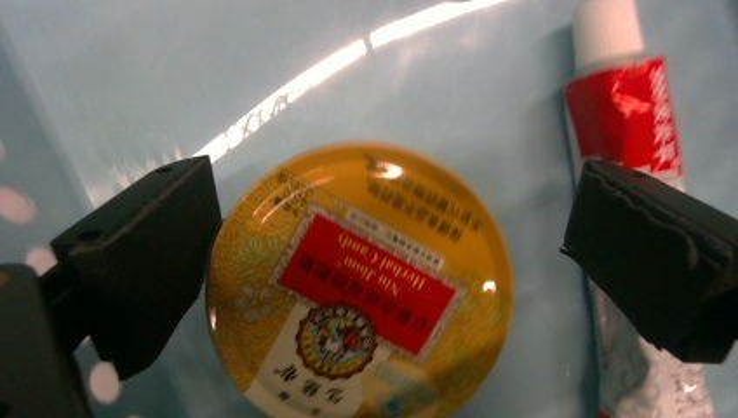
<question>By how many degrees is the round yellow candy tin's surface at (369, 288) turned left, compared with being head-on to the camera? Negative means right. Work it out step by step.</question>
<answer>Normal (right, down, forward): [0.02, 0.03, -1.00]
Result: -1</answer>
